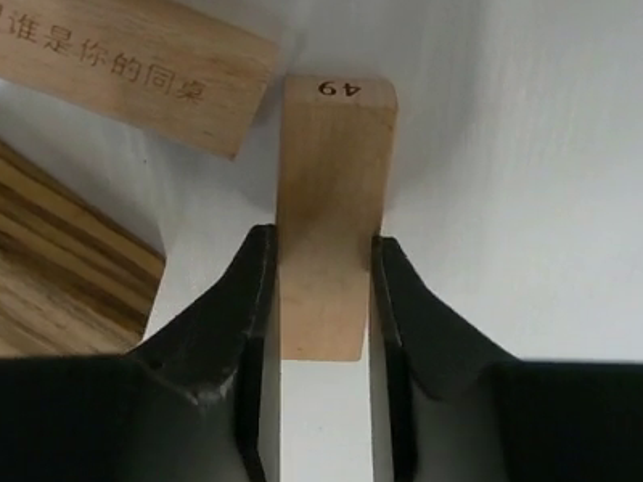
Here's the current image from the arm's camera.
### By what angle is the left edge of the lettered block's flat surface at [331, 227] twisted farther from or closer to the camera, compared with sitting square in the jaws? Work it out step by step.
Normal (right, down, forward): x=0.02, y=0.56, z=-0.83
Line between the fingertips: x=1.00, y=-0.01, z=-0.01
Result: 2 degrees closer to the camera

